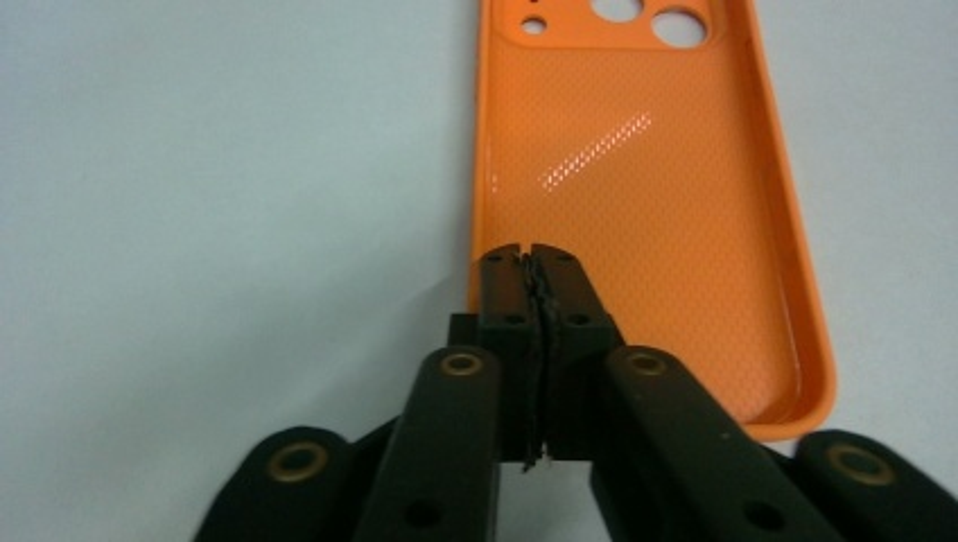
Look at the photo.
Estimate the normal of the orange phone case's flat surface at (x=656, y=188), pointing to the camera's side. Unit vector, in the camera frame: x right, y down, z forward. [-0.01, -0.38, -0.93]
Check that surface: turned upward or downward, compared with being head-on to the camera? Upward
